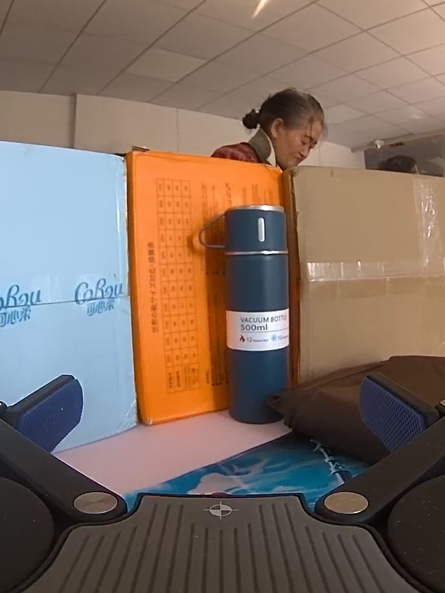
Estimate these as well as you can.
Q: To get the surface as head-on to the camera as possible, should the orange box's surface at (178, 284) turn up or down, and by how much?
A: 0°
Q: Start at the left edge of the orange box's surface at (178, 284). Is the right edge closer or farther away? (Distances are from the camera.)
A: farther away
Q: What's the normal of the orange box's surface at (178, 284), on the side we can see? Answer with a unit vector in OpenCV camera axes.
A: [0.54, 0.02, -0.84]
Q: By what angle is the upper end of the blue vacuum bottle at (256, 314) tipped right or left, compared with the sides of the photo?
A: 2° left
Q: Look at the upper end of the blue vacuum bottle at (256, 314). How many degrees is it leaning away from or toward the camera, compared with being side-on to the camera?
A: 8° toward
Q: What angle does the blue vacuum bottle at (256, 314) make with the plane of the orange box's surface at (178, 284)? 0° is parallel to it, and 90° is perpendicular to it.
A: 2°
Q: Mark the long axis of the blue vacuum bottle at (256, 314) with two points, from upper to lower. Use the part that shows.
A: (253, 205) and (259, 423)
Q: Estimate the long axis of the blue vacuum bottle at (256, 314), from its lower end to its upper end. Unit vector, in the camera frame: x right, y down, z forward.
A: [-0.04, -1.00, -0.08]
